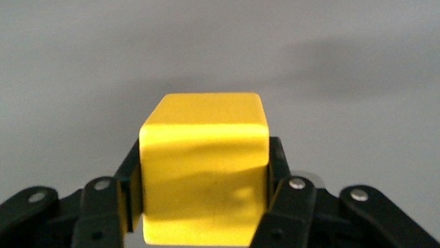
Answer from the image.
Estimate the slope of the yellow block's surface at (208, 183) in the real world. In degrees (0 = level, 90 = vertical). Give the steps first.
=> Normal (right, down, forward): x=-0.02, y=0.32, z=-0.95
Up: x=-0.08, y=0.48, z=-0.87
Result: 11 degrees.
